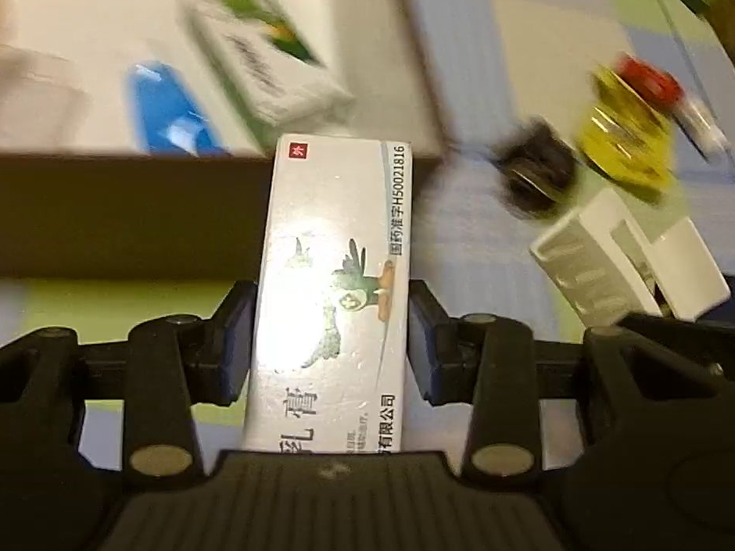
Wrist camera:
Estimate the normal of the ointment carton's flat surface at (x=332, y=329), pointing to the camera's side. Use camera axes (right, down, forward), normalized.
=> [0.09, -0.26, -0.96]
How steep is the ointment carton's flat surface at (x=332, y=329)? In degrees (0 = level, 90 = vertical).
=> 12 degrees
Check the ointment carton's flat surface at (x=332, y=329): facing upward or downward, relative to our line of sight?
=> Upward
